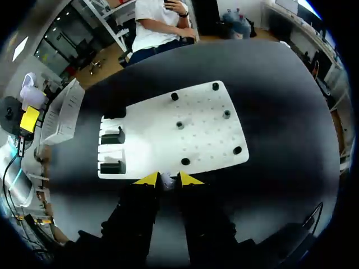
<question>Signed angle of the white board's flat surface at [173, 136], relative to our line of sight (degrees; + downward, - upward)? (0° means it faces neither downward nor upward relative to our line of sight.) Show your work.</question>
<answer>Normal (right, down, forward): x=-0.22, y=-0.29, z=-0.93
Result: -17</answer>
